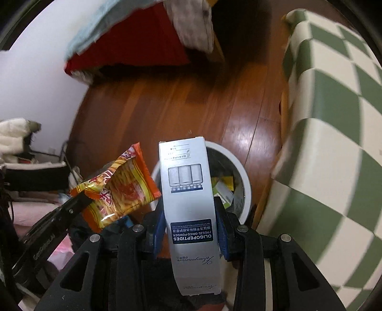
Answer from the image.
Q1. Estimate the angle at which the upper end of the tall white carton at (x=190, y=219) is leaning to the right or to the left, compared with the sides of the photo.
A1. 7° left

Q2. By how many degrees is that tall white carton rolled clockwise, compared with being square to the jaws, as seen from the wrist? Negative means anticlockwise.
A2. -8

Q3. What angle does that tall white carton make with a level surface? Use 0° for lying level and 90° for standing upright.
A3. 1°

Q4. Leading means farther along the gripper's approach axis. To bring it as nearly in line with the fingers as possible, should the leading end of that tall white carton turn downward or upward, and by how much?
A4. Turn it 63° down

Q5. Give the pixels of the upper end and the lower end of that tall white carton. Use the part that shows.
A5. (x=181, y=138) and (x=201, y=297)

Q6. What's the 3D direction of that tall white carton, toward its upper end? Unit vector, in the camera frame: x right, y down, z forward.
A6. (-0.12, -0.96, 0.26)

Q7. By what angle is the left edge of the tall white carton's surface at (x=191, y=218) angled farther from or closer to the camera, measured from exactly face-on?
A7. 4° farther

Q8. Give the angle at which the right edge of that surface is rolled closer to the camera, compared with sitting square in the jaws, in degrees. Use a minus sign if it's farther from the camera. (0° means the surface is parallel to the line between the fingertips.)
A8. 5

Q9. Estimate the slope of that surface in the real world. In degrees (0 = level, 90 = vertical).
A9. 20°

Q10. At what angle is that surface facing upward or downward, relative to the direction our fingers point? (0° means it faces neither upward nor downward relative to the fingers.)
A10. 27° up

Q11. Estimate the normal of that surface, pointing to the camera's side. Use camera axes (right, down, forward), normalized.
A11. (-0.07, -0.25, -0.97)

